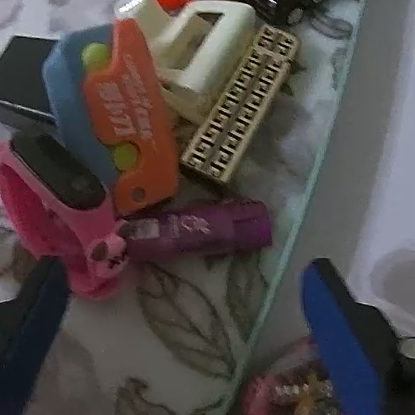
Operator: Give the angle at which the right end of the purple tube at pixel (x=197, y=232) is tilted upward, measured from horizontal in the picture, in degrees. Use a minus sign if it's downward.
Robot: 8
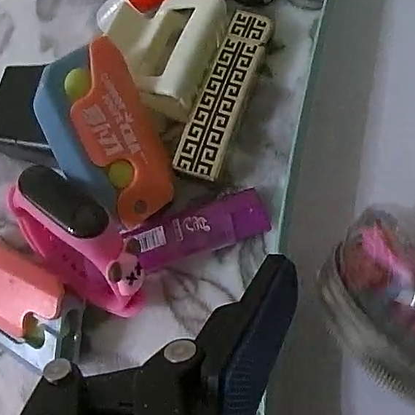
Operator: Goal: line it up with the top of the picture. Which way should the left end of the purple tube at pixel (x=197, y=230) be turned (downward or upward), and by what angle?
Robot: turn it upward by 20°
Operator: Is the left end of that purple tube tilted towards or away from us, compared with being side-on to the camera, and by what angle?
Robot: away from us by 7°
